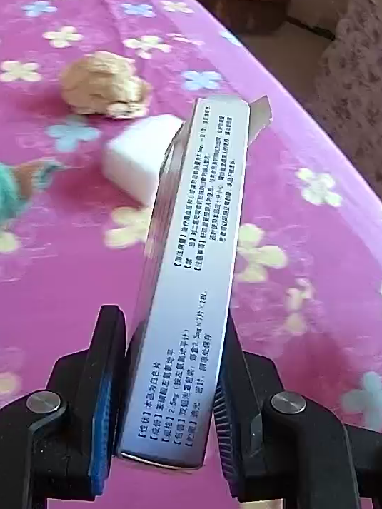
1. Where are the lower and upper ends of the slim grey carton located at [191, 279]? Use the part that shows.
[154, 466] and [223, 90]
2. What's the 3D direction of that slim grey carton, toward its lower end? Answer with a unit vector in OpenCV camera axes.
(-0.16, 0.85, -0.50)
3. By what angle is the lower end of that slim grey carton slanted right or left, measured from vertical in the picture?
left by 10 degrees
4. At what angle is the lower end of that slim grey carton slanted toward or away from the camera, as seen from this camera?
toward by 33 degrees
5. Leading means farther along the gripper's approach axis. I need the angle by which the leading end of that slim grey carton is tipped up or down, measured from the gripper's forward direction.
up by 40 degrees
